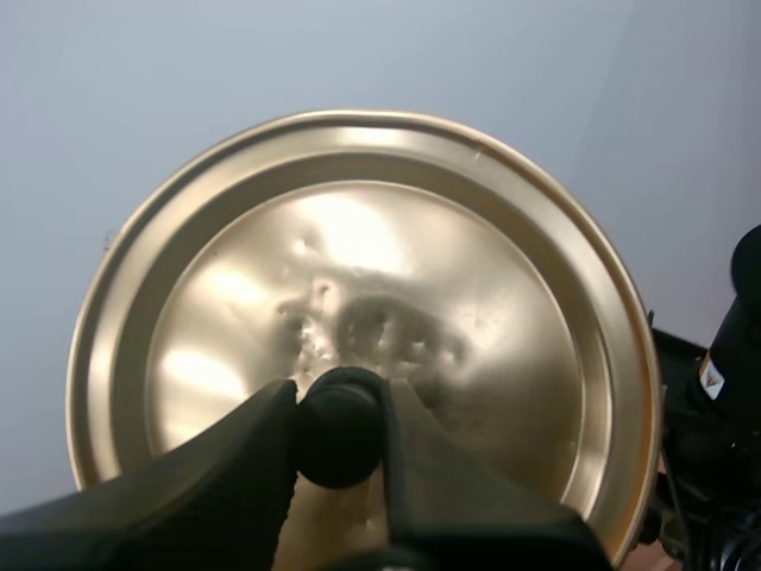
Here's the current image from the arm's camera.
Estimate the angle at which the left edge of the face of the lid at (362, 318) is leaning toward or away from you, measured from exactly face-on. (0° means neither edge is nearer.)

Away from me by 8°.

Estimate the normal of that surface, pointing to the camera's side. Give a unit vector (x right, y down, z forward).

[-0.10, -0.01, -1.00]

